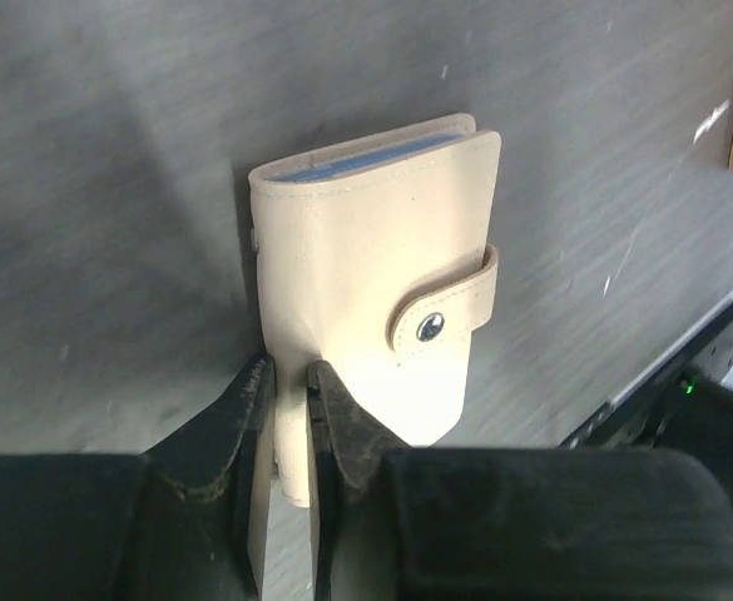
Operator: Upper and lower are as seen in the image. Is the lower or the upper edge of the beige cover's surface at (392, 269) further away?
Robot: The lower edge
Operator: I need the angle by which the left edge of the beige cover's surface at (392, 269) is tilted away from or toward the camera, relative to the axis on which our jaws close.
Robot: Toward the camera by 32°
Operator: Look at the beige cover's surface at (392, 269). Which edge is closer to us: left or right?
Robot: The left edge
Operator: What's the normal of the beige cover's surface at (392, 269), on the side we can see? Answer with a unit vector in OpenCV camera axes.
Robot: [0.62, 0.38, -0.68]
